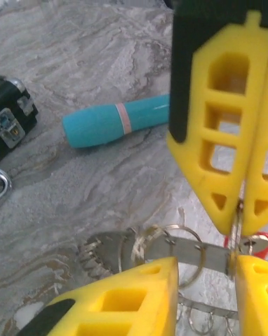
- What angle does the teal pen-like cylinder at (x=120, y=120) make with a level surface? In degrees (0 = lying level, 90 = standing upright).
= 5 degrees
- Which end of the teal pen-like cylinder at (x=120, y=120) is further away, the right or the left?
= right
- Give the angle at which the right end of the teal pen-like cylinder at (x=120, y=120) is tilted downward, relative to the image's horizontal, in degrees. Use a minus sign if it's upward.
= -15
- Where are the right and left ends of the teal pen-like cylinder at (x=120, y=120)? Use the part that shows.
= (x=171, y=107) and (x=65, y=134)
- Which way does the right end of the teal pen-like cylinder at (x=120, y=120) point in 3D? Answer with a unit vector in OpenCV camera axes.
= (0.93, -0.32, 0.17)
